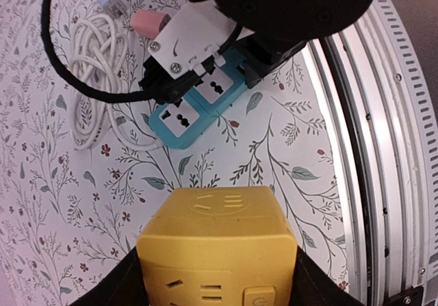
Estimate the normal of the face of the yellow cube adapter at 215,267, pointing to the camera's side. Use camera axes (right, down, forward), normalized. (-0.05, 0.11, -0.99)
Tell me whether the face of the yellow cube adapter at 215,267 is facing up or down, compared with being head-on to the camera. down
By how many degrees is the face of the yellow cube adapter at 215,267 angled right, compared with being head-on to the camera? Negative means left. -4
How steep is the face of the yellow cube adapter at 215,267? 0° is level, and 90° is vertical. 9°
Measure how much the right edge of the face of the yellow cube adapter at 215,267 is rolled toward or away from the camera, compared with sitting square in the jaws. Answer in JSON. {"direction": "toward", "degrees": 3}
